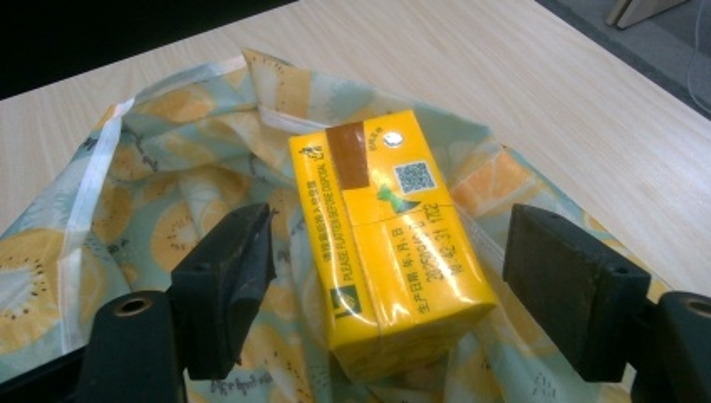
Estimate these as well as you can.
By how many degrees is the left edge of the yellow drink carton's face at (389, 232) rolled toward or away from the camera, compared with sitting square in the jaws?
away from the camera by 3°
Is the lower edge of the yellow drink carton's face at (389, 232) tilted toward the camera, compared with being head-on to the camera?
yes
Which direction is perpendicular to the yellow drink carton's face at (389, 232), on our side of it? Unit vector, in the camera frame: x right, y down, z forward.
[-0.05, -0.49, -0.87]
